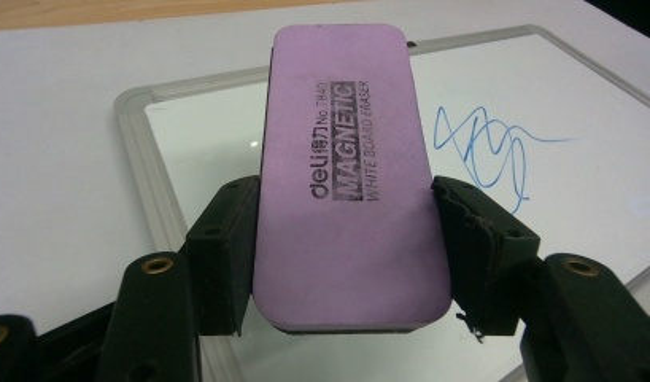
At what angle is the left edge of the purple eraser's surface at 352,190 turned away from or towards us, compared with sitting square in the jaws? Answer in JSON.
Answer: {"direction": "towards", "degrees": 1}
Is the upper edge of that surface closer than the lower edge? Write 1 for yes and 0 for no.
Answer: 0
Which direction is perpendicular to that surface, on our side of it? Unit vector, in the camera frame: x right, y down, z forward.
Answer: (0.06, -0.43, -0.90)
